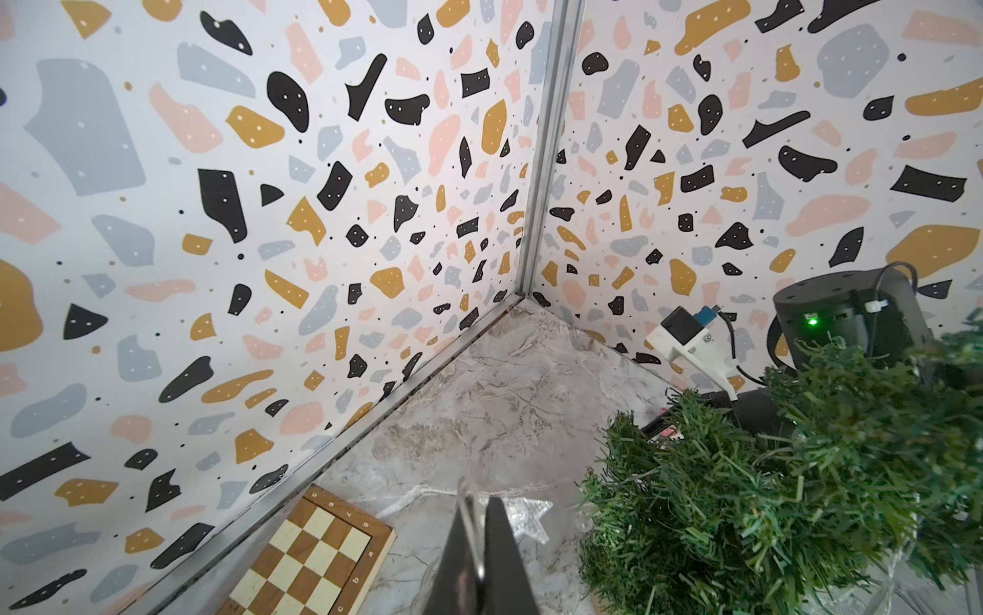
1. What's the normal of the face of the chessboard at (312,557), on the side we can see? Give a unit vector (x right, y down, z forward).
[0.08, -0.74, -0.67]
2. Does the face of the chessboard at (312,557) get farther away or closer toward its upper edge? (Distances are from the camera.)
farther away
